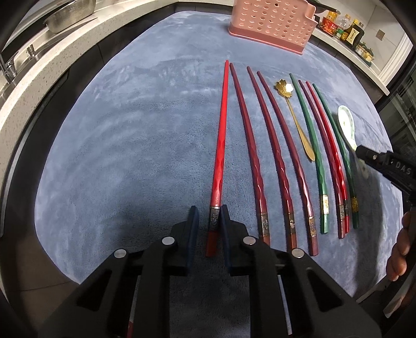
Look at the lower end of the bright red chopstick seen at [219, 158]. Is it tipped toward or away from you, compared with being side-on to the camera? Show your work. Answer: Ends: lower [210, 256]; upper [226, 60]
Axis, upper to lower (right, down, forward): [-0.11, 0.92, -0.37]
Result: toward
